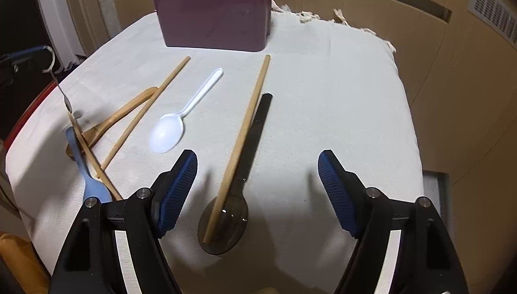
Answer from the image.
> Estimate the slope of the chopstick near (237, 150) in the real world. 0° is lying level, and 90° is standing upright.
3 degrees
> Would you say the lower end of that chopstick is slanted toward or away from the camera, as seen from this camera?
toward
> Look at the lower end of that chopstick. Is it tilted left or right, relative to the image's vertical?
left
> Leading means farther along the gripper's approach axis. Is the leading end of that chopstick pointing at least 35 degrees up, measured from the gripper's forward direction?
no
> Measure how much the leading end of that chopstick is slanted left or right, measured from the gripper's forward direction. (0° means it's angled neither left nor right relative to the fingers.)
right by 13 degrees
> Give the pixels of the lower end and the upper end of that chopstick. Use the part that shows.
(205, 243) and (269, 55)
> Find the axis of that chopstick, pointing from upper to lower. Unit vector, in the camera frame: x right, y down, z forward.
[-0.21, 0.80, -0.56]
